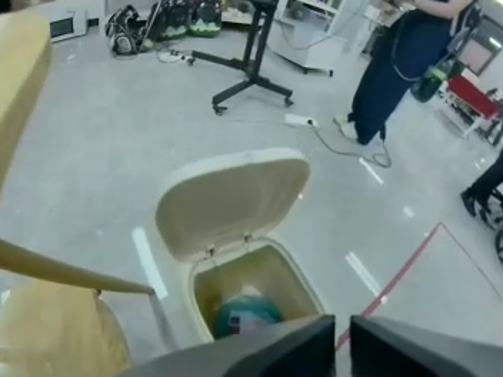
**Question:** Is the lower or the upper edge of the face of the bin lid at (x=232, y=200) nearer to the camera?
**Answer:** Upper.

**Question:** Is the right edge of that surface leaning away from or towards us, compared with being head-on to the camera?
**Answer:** Away.

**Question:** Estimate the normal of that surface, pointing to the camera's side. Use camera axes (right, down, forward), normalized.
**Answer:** [0.37, 0.81, -0.45]

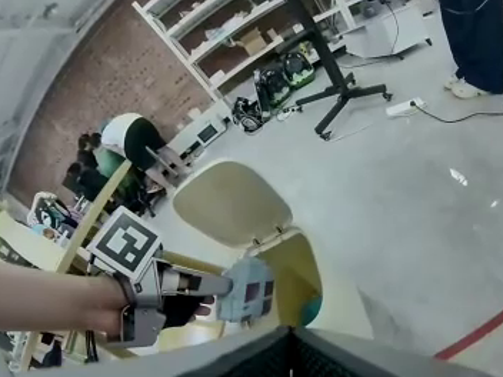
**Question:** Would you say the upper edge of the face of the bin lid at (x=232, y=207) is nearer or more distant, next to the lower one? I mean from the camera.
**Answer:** Nearer.

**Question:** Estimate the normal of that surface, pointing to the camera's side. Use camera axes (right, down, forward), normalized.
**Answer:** [0.09, 0.67, -0.74]

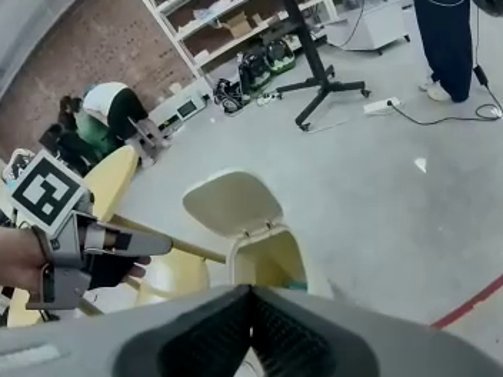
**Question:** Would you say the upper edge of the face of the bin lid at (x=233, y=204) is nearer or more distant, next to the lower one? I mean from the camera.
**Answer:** Nearer.

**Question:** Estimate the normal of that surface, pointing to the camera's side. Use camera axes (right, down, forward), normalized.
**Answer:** [0.13, 0.76, -0.64]

